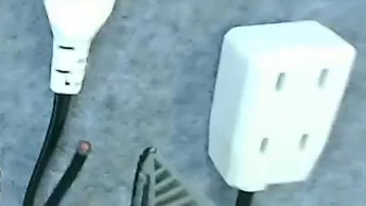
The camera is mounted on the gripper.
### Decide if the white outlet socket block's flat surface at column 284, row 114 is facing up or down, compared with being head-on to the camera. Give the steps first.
Normal (right, down, forward): (0.32, 0.53, -0.78)
Result: down

